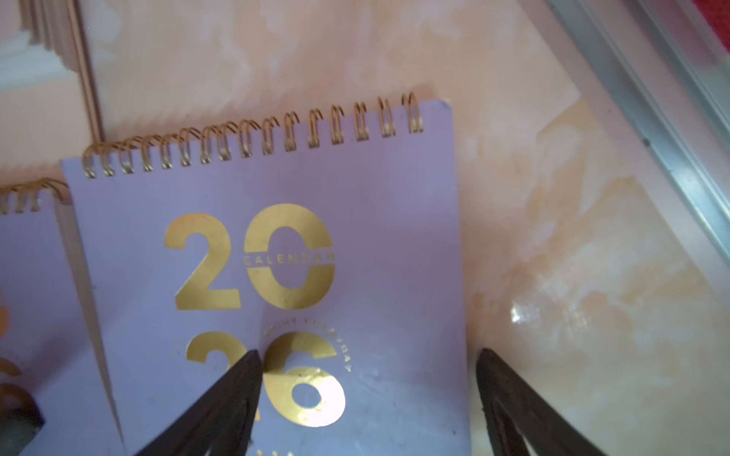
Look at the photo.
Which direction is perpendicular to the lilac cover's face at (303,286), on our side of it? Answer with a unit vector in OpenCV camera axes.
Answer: (-0.13, 0.16, -0.98)
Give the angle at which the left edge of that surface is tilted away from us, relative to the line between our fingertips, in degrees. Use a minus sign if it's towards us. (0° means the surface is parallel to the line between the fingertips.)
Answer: 7
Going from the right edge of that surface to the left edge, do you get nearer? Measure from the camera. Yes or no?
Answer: No.
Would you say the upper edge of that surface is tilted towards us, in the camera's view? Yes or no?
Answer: Yes.
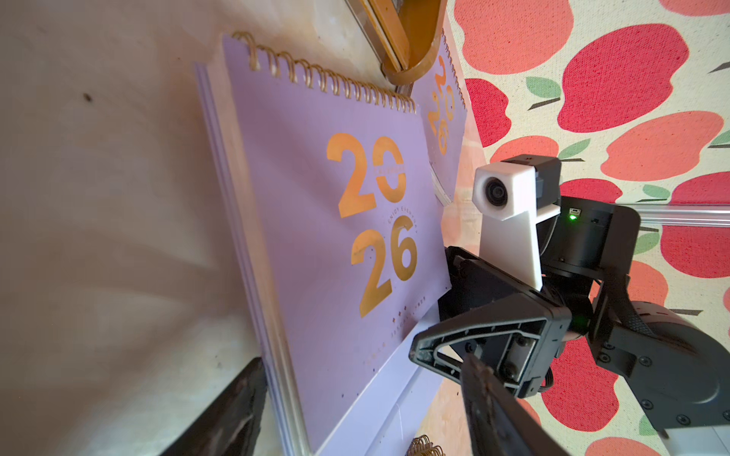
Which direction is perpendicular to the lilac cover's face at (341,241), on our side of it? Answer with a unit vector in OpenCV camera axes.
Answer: (0.77, -0.01, -0.64)
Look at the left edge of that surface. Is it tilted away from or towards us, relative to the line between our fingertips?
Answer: Towards us.
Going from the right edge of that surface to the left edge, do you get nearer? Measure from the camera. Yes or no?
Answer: Yes.
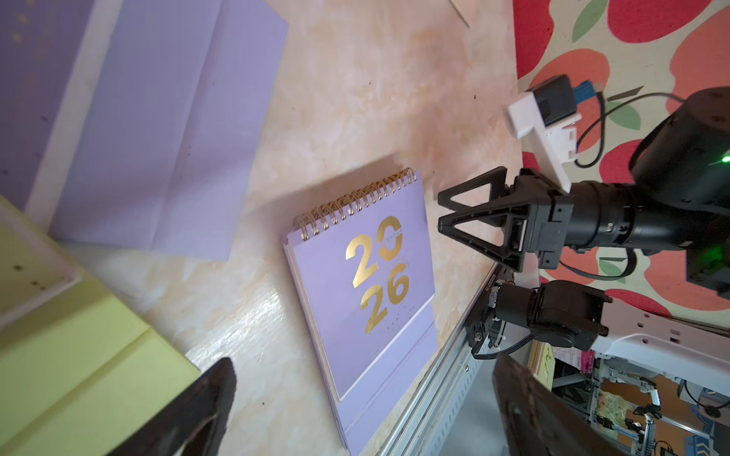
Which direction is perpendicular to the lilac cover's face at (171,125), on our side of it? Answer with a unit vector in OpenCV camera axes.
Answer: (0.72, 0.14, -0.68)
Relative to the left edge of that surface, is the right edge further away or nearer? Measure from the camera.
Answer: Further away.
